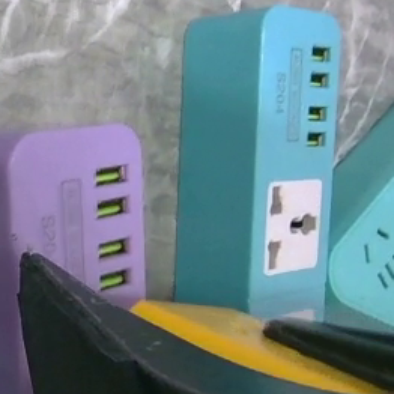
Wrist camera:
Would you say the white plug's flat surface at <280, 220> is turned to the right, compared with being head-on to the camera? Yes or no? Yes
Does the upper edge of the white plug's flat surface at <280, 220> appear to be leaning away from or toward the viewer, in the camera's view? Toward
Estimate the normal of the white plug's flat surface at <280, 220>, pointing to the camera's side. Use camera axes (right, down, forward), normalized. [0.79, 0.08, -0.61]
